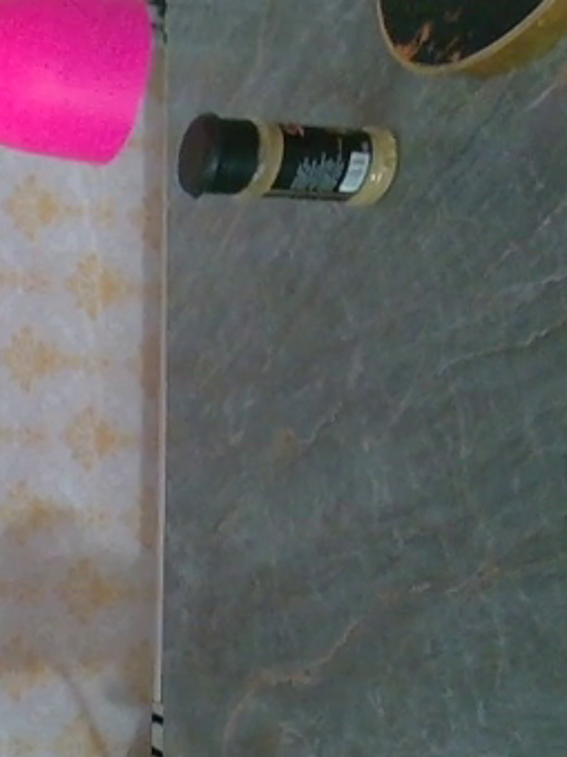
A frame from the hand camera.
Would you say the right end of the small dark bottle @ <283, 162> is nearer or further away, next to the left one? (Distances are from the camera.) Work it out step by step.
Ends: right <396, 171>; left <178, 154>
Axis, left to right (right, down, forward): [0.85, 0.06, 0.52]
Result: further away
